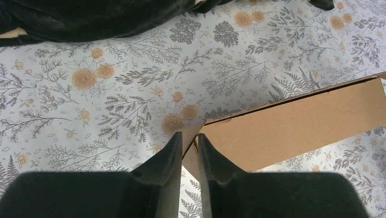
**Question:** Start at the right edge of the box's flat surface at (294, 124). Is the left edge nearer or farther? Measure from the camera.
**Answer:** Nearer

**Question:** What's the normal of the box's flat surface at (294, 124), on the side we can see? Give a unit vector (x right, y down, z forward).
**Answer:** (0.22, 0.00, -0.98)

